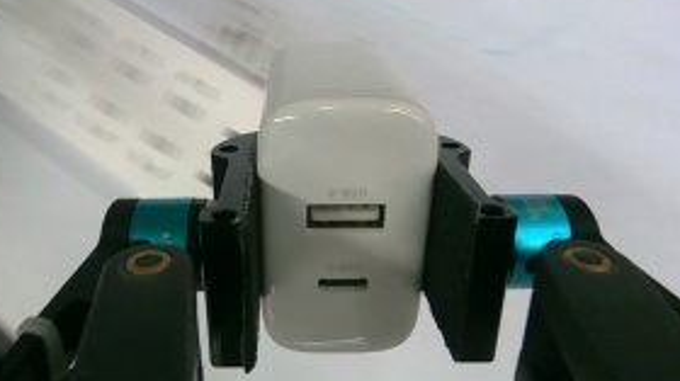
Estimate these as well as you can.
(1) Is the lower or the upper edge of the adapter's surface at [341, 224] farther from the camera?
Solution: lower
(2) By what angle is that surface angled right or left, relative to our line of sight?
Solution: 6° right
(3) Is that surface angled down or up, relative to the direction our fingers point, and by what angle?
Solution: 2° down
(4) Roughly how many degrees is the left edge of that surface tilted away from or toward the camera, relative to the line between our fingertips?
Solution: 0°
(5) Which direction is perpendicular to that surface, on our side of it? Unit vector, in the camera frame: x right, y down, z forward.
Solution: [0.10, 0.36, -0.93]
